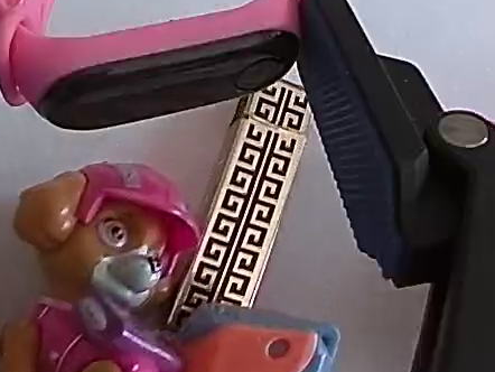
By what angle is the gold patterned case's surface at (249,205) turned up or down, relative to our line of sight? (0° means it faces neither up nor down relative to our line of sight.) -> 8 deg up
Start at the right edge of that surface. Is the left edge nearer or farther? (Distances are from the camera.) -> nearer
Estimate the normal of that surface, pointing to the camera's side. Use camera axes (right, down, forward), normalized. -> x=0.31, y=-0.16, z=-0.94
